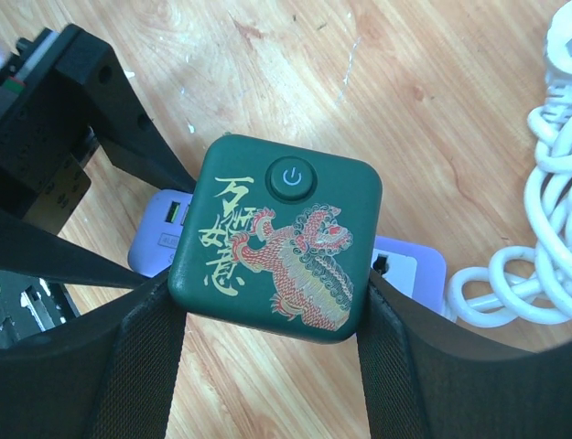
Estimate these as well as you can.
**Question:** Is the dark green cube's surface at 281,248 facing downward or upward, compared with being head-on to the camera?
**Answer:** Upward

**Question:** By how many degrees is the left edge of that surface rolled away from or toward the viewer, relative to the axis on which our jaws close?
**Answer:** Toward the viewer by 1°

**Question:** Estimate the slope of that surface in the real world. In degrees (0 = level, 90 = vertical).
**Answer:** 18°

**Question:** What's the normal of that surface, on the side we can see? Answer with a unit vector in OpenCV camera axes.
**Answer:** (0.01, -0.25, -0.97)

